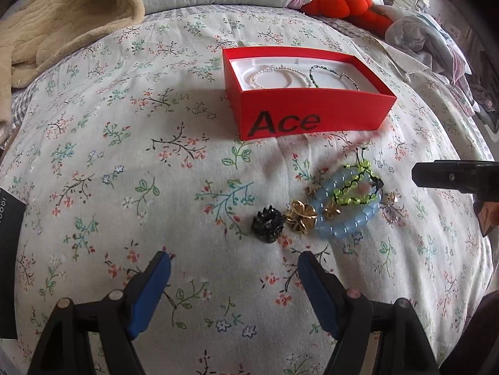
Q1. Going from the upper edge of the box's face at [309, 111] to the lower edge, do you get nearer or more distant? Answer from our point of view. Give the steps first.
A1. Normal (right, down, forward): (0.22, 0.87, -0.44)
Result: more distant

